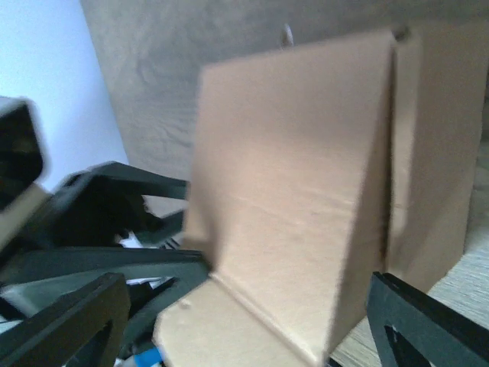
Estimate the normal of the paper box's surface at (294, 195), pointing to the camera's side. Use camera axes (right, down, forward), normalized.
x=-0.79, y=0.00, z=-0.62

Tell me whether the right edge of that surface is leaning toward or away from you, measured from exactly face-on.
Toward me

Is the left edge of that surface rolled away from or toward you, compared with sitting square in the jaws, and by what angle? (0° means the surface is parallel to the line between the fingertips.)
Away from me by 51°

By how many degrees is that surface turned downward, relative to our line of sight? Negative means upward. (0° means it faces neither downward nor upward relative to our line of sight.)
2

